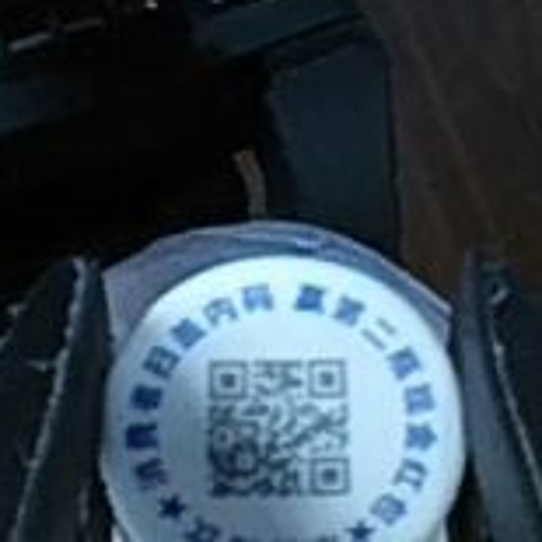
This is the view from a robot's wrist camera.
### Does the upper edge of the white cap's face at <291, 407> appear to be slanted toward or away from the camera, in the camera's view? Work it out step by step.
Normal (right, down, forward): x=0.00, y=0.14, z=-0.99
Result: toward the camera

